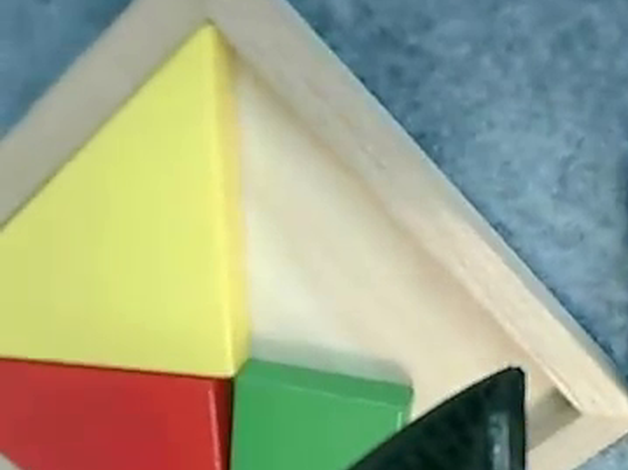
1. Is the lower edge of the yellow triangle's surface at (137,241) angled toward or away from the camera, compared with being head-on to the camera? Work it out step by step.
Normal (right, down, forward): (-0.33, 0.30, -0.90)
Result: Away
